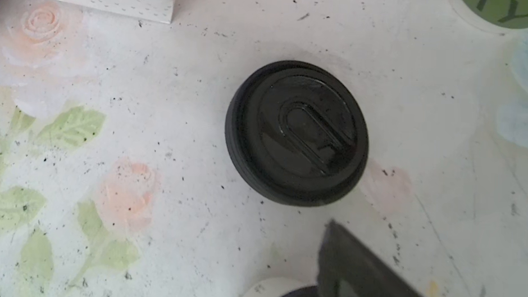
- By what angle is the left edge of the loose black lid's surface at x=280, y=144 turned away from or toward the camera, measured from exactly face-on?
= toward by 16 deg
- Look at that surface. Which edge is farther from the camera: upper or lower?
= upper
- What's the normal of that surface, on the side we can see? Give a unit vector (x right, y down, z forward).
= x=0.24, y=-0.14, z=-0.96
